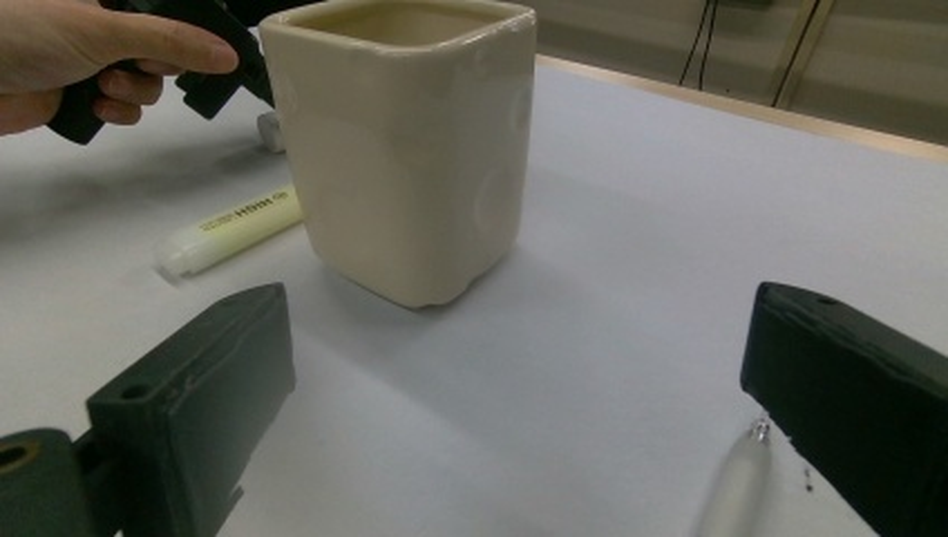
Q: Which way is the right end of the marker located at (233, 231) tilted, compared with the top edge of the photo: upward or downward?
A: up
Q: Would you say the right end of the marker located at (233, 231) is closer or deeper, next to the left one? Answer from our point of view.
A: deeper
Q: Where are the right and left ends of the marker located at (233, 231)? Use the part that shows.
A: (300, 201) and (158, 264)
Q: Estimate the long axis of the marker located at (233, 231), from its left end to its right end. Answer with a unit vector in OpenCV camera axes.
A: [0.65, -0.46, 0.61]
